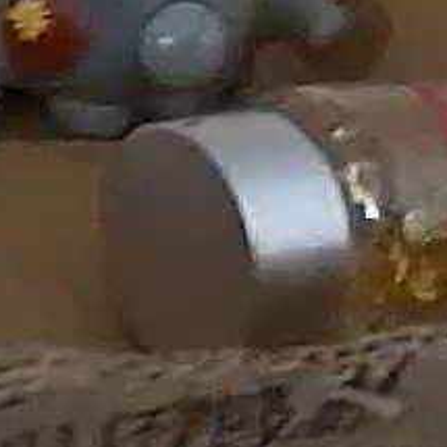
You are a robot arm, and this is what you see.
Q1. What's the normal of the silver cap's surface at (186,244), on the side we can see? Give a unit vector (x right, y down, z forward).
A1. x=-0.75, y=0.15, z=-0.64

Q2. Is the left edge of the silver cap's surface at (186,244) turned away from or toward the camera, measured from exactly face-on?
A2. Away from the camera

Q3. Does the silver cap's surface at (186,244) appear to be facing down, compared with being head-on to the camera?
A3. Yes

